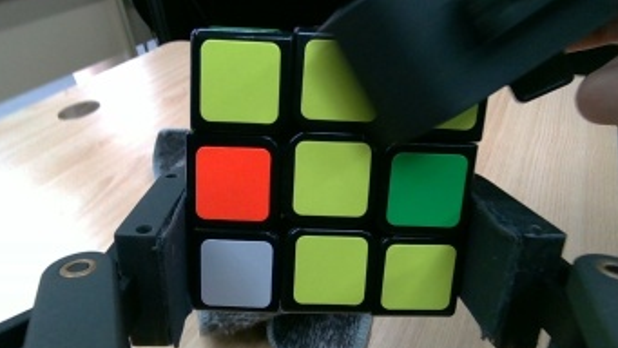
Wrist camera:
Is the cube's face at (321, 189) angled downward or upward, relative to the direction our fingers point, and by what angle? 4 deg upward
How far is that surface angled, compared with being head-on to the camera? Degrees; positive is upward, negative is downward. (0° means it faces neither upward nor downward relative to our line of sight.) -14
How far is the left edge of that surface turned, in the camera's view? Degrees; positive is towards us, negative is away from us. 3
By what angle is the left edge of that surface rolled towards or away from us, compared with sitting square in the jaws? 3 deg away from us
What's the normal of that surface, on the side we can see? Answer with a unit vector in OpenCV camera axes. x=0.02, y=0.20, z=-0.98
